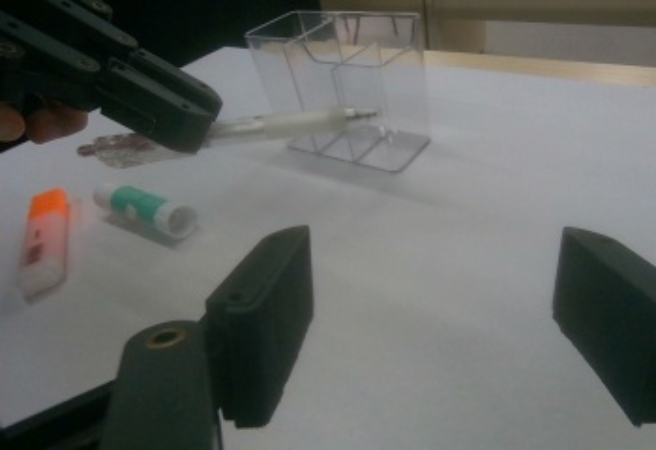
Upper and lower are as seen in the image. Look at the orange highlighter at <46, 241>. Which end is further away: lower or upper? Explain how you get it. Ends: lower <40, 295>; upper <51, 188>
Axis, upper to lower (right, down, forward): (0.39, 0.56, -0.73)
Result: Upper
